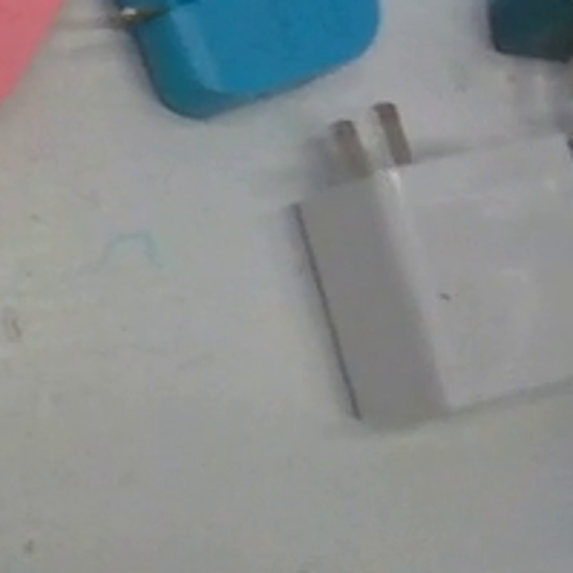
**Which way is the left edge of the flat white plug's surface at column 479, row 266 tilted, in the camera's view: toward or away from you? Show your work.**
Normal (right, down, forward): x=0.60, y=-0.17, z=-0.78
Result: Toward

